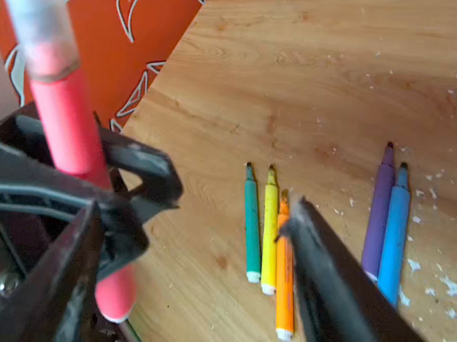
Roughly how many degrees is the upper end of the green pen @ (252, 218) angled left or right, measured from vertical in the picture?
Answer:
left by 2 deg
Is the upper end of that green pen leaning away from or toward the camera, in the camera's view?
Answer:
away from the camera
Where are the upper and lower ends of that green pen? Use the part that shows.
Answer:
(249, 162) and (254, 283)
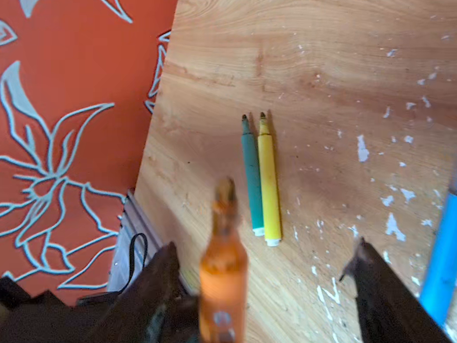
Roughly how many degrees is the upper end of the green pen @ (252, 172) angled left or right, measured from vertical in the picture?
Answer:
left by 6 deg
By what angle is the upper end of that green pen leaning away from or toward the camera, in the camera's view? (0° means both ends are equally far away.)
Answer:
away from the camera by 15 deg
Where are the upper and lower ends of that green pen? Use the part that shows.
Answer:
(246, 114) and (259, 236)
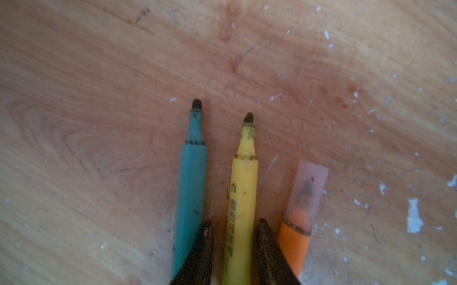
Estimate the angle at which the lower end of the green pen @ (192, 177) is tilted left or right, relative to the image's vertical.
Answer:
left by 5 deg
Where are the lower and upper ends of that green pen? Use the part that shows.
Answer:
(183, 277) and (198, 99)
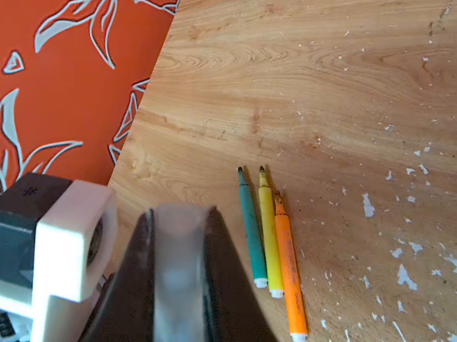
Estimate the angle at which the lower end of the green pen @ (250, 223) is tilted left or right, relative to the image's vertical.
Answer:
right by 11 deg
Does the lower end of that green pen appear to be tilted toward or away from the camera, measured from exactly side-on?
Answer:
toward the camera
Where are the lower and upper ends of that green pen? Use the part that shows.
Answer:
(263, 288) and (240, 167)
